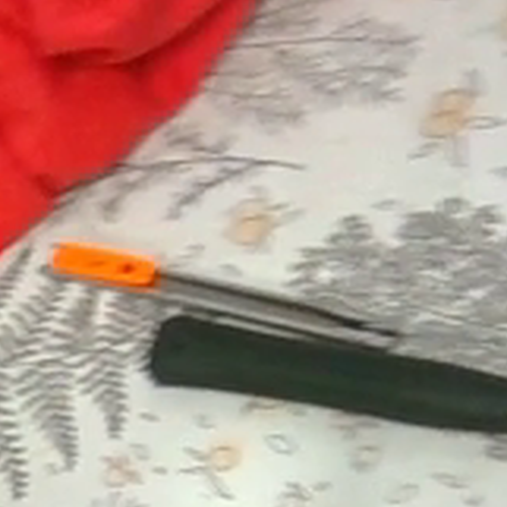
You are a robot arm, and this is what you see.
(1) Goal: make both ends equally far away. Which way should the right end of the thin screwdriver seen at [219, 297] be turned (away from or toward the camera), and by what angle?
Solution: Turn it 23° away from the camera.
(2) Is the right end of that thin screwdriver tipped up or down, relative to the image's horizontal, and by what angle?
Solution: 14° down.
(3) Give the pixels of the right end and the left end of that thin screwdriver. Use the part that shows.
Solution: [398, 344] and [52, 254]
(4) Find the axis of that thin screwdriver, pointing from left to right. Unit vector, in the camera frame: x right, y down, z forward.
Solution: (0.90, 0.25, -0.37)
